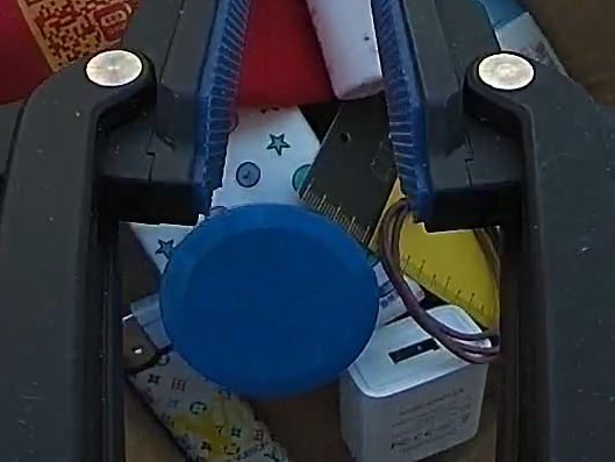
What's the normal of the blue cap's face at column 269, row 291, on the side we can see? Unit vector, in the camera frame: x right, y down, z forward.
x=0.16, y=0.07, z=-0.98

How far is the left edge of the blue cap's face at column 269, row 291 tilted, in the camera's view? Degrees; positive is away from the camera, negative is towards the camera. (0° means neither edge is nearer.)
-7

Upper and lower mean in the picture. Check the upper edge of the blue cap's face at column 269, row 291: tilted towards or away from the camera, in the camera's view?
towards

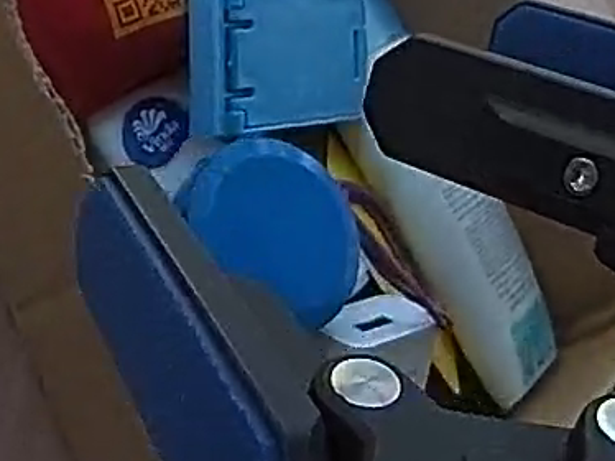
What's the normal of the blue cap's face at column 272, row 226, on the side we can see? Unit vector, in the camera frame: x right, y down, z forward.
x=0.53, y=-0.36, z=-0.77

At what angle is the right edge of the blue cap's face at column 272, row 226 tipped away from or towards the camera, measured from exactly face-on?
33° away

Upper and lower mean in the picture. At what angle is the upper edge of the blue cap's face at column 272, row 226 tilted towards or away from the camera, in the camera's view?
25° away

